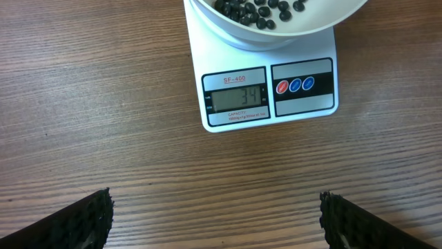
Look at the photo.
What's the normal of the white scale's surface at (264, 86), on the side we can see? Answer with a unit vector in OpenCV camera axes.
x=0.07, y=0.16, z=-0.99

